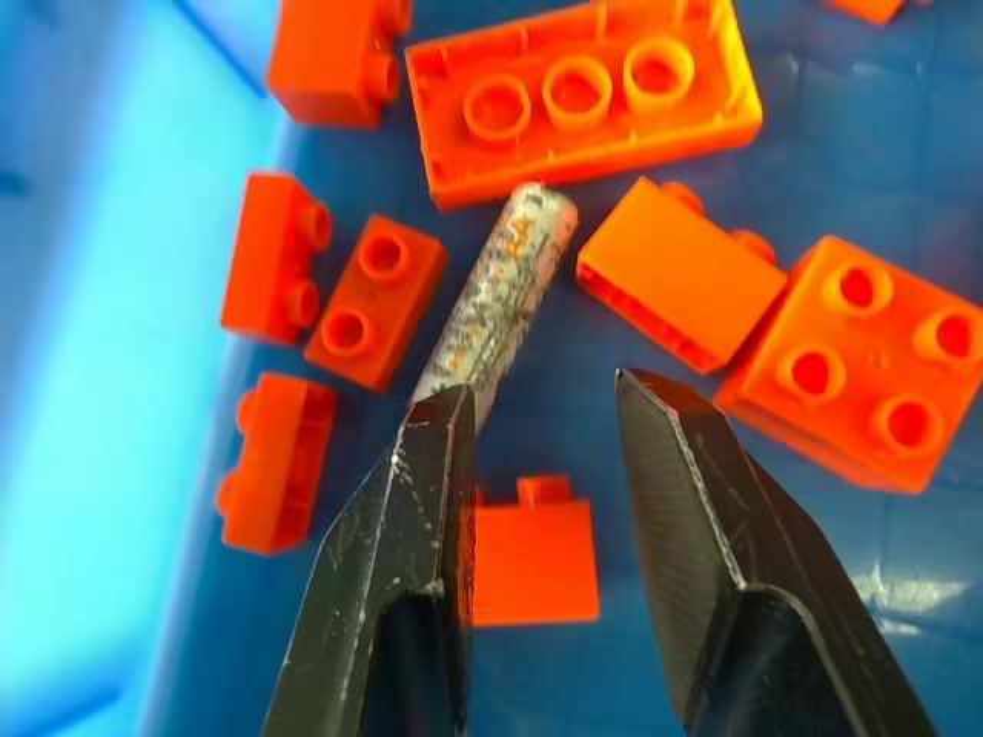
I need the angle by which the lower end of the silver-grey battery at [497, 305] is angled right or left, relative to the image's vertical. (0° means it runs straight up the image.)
Left by 27°
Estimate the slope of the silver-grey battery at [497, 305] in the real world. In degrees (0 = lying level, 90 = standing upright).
7°
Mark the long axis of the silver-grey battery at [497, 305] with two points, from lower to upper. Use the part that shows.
[442, 415] and [555, 191]
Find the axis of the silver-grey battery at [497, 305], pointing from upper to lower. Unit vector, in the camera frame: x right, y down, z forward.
[-0.45, 0.89, 0.05]
